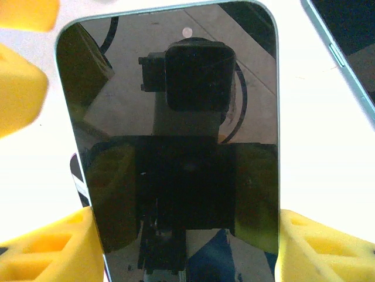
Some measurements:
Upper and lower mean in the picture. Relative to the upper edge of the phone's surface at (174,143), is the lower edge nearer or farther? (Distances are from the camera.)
Farther
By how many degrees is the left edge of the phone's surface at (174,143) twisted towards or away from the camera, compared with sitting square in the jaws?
1° towards
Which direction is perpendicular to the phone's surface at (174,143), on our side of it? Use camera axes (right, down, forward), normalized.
x=0.01, y=0.24, z=-0.97
